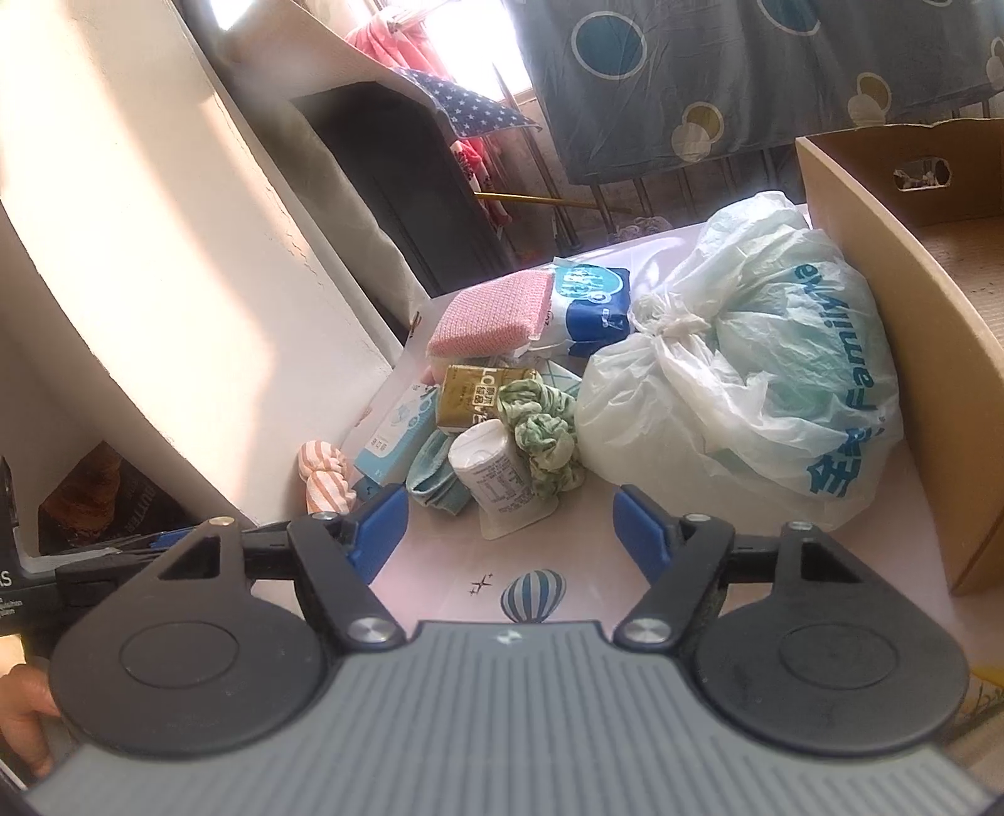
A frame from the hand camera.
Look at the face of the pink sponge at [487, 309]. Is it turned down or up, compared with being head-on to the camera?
Up.
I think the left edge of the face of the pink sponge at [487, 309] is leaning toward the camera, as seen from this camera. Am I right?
No.
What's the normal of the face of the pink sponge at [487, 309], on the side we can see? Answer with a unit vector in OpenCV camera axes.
[-0.44, -0.60, -0.67]
